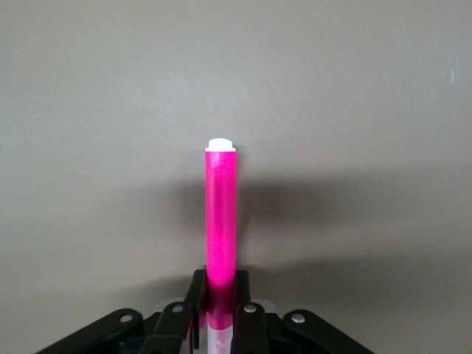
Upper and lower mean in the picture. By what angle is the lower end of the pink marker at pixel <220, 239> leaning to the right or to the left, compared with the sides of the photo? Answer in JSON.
{"direction": "none", "degrees": 0}
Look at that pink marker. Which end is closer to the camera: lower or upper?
the upper end
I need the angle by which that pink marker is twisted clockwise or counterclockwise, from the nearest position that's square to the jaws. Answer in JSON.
{"direction": "CW", "degrees": 2}
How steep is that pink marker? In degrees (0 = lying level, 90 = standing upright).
4°
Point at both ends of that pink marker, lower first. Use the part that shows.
<221, 353> and <220, 138>
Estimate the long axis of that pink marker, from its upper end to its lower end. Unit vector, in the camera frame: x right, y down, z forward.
x=-0.01, y=0.99, z=0.15
